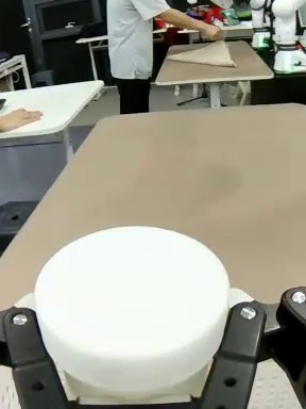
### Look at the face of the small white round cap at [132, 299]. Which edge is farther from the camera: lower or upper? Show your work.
Normal (right, down, forward): x=-0.05, y=-0.85, z=-0.53
Result: upper

